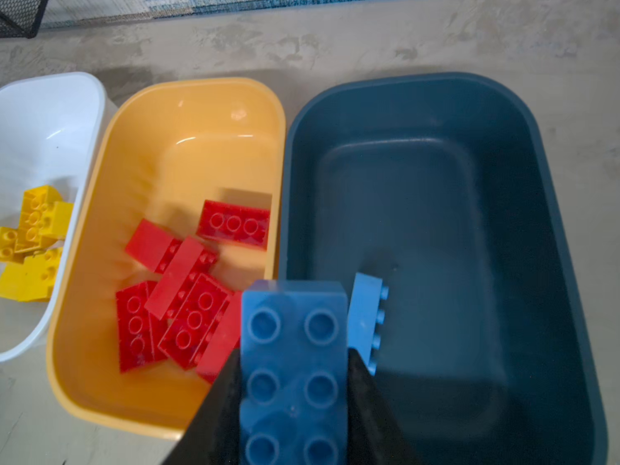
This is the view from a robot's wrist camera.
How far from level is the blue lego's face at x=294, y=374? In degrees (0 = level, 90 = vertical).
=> 17 degrees
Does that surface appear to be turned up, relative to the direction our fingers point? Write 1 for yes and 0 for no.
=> 1
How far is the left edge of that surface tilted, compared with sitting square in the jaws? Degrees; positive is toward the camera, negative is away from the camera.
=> 0
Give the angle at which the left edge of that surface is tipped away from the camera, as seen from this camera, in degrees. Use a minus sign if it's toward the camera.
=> 0
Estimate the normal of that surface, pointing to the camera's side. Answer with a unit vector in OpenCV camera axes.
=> [0.05, -0.02, -1.00]
